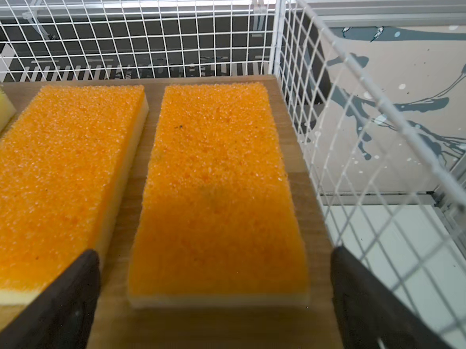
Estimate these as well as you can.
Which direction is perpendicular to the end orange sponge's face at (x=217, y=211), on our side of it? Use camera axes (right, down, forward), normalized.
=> [0.04, -0.59, -0.81]
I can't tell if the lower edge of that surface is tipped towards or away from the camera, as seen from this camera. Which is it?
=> Towards.
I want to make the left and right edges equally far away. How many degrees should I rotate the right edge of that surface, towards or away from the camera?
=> 0 degrees.
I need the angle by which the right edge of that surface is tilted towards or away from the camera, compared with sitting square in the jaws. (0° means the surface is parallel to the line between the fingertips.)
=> 1 degree towards.
